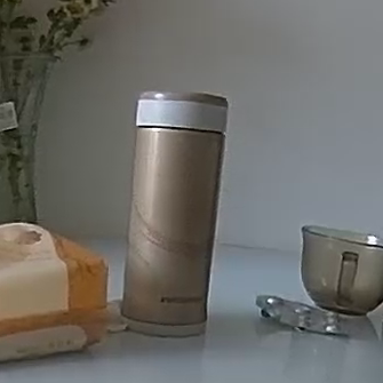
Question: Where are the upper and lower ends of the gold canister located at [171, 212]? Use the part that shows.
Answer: [180, 91] and [162, 335]

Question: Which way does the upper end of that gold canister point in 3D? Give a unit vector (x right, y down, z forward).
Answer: (0.08, -1.00, -0.05)

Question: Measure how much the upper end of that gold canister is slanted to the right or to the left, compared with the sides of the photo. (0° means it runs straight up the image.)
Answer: to the right by 4 degrees

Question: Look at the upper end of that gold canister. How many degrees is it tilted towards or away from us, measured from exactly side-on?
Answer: towards us by 5 degrees

